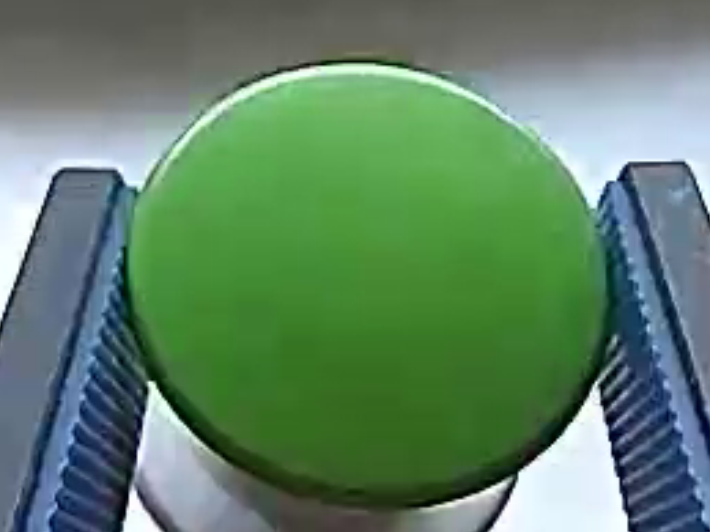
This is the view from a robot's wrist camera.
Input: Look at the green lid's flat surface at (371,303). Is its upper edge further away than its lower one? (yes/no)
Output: Yes
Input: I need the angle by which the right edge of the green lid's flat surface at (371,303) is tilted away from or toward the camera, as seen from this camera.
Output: Away by 4 deg
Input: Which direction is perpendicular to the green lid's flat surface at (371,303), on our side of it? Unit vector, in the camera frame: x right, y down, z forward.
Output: (0.06, -0.37, -0.93)
